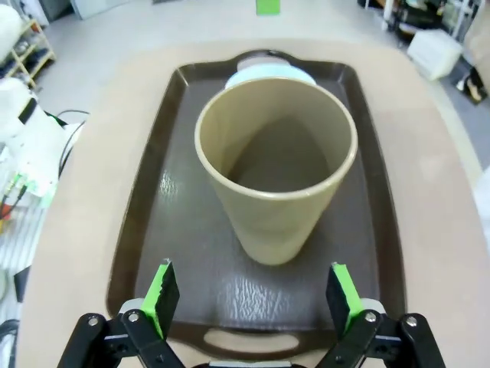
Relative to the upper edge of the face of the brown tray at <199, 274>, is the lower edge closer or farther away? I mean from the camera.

Closer.

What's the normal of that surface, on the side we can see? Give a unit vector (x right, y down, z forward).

[-0.09, -0.52, -0.85]

